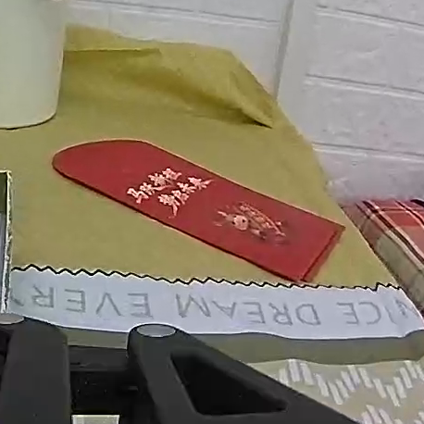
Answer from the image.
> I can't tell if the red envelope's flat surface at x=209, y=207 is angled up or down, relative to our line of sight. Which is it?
Up.
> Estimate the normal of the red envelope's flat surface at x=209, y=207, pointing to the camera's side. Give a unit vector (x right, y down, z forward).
x=0.21, y=-0.87, z=-0.44
